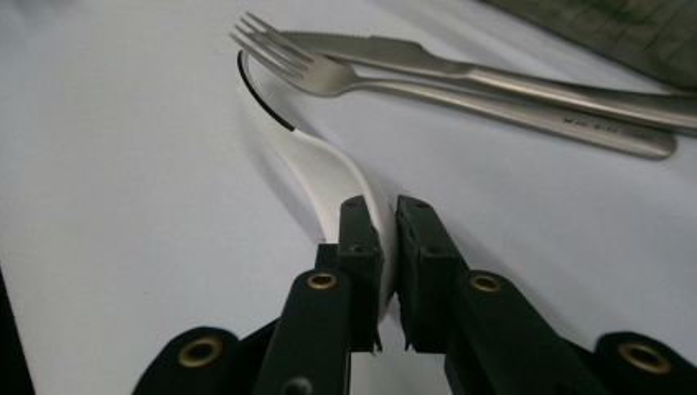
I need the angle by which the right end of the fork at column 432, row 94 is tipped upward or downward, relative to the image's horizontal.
Downward by 12 deg
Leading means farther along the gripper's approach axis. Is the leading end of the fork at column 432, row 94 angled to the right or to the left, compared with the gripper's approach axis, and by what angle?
To the left by 63 deg
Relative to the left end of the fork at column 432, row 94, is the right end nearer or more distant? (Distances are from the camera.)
Nearer
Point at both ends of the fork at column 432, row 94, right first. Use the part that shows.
column 676, row 147 and column 229, row 52
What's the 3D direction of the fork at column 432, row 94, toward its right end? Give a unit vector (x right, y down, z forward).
[0.88, 0.31, -0.36]
